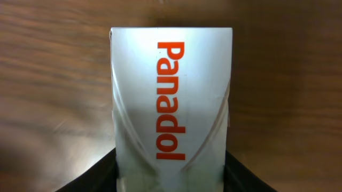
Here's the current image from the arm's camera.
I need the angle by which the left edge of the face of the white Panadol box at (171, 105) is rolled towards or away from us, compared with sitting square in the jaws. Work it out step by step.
Normal (right, down, forward): x=-0.06, y=0.09, z=-0.99
Line between the fingertips: x=1.00, y=0.01, z=0.00
Result: away by 4 degrees
